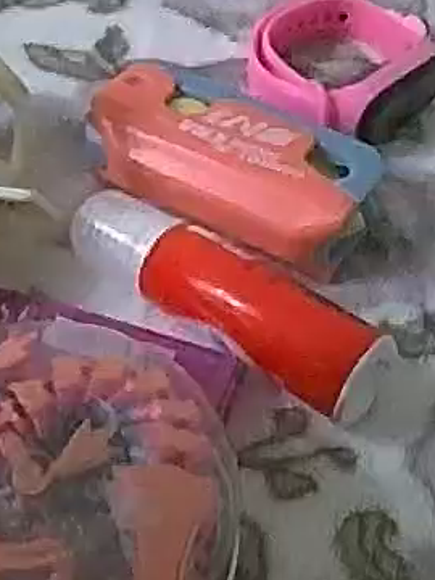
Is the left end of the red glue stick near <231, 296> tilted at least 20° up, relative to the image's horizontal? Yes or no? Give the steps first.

Ends: left <79, 209>; right <379, 390>
Result: yes

